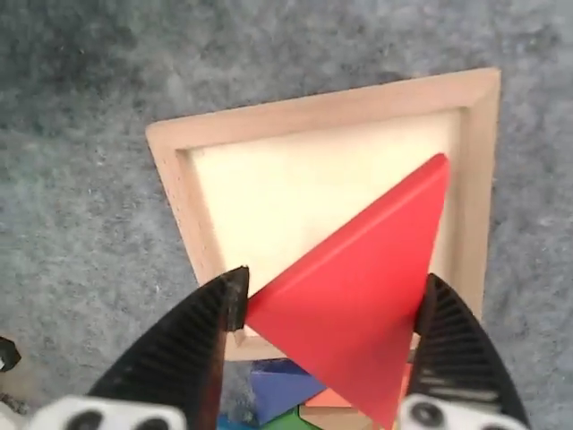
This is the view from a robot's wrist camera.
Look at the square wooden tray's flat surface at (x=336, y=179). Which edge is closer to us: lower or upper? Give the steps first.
Normal (right, down, forward): [0.00, 0.50, -0.86]
Result: upper
